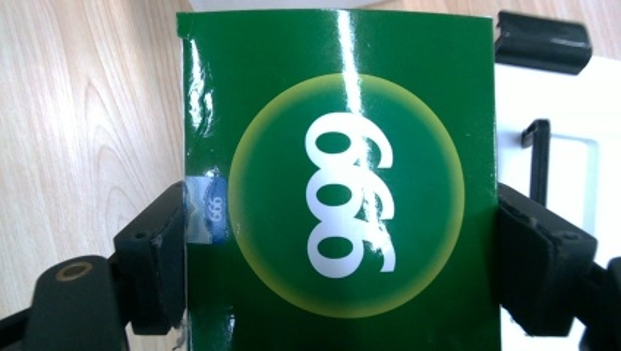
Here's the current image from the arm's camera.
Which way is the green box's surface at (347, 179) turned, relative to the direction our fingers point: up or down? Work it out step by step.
Normal (right, down, forward): (0.04, 0.02, -1.00)
Fingers: (-0.01, -0.31, 0.95)
Result: up
